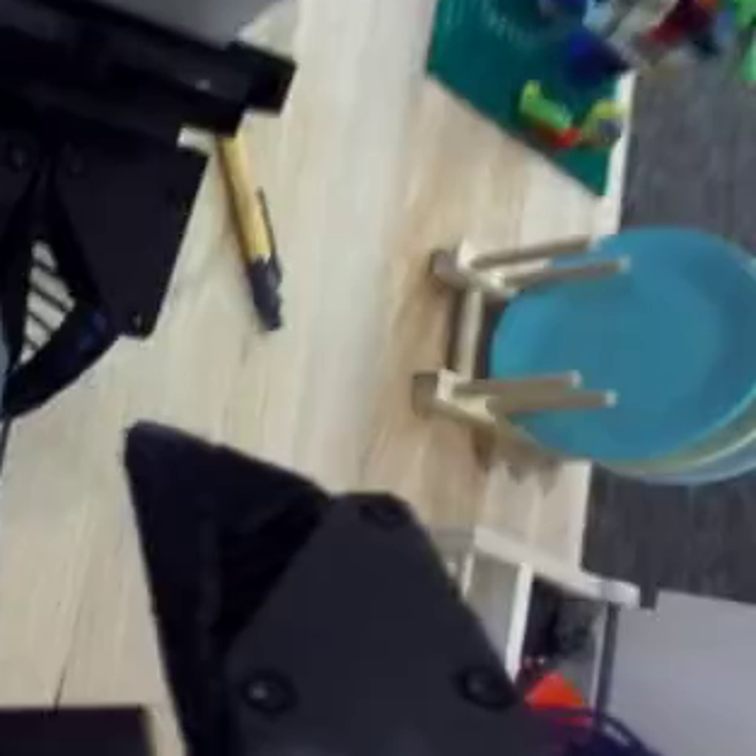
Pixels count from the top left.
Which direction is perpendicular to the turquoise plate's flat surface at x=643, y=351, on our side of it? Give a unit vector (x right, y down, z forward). [-0.50, -0.36, -0.79]
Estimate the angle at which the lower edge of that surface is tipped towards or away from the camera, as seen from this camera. 24 deg towards
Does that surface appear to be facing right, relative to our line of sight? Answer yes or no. no
